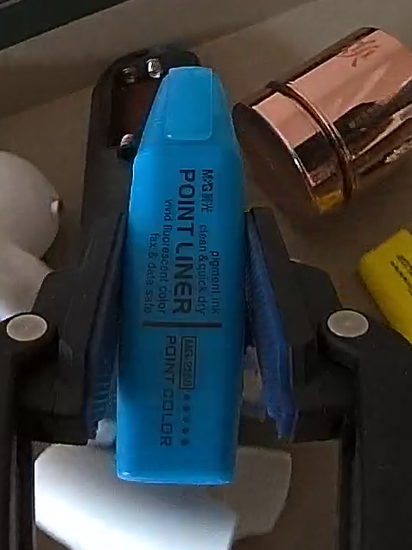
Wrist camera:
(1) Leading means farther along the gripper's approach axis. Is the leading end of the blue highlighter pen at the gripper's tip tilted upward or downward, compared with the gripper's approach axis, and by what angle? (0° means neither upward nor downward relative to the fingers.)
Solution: 37° up
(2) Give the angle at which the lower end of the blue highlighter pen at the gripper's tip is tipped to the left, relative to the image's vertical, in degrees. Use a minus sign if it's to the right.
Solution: 1
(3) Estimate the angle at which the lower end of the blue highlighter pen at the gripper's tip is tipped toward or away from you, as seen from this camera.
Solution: 21° toward
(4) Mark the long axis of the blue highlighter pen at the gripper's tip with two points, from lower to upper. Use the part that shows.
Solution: (181, 484) and (187, 66)
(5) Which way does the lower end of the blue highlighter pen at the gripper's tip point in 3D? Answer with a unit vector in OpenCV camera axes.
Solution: [0.01, 0.95, -0.30]
